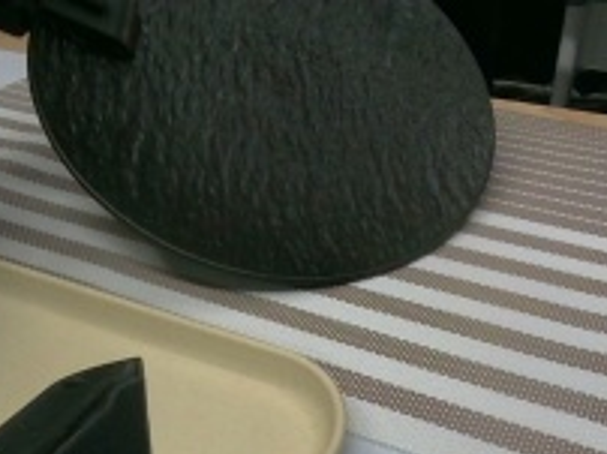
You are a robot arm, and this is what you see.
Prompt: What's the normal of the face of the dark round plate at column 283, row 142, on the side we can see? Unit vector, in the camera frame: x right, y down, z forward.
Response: x=0.17, y=-0.53, z=-0.83

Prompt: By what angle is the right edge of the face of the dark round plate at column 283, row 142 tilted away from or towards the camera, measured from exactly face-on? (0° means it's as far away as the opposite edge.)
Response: Away from the camera by 11 deg.

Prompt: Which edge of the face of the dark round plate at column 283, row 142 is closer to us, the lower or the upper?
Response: The lower edge.

